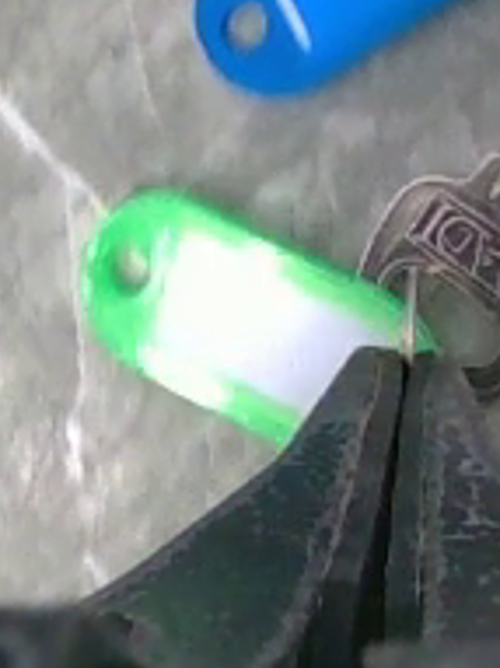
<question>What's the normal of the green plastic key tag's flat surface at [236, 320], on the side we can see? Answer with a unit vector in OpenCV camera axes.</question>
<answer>x=-0.41, y=0.09, z=-0.91</answer>
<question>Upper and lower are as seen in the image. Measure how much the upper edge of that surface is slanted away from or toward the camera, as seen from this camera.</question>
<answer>toward by 5 deg</answer>
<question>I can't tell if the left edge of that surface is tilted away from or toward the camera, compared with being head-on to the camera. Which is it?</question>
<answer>away</answer>
